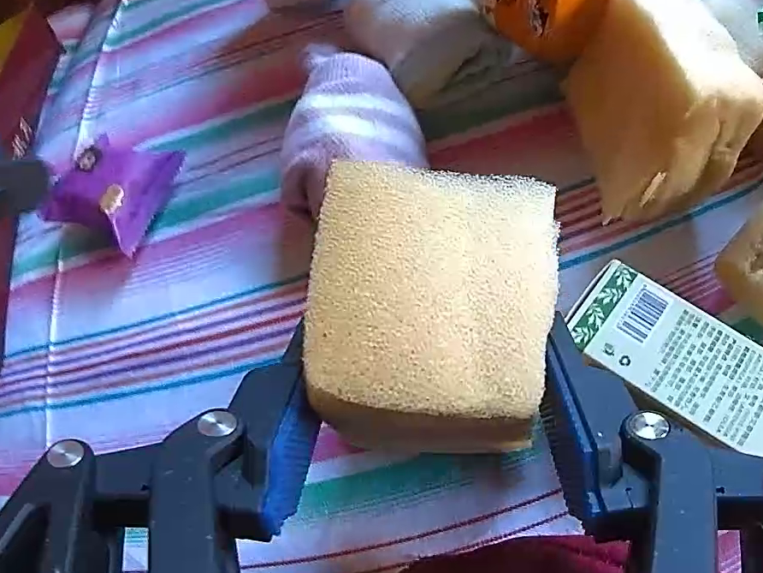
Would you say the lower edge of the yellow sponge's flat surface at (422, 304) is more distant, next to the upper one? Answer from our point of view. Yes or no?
No.
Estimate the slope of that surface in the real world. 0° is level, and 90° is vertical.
14 degrees.
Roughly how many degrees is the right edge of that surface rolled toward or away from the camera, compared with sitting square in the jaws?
3 degrees away from the camera.
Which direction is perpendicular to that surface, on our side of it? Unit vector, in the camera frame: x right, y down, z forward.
x=-0.04, y=-0.28, z=-0.96
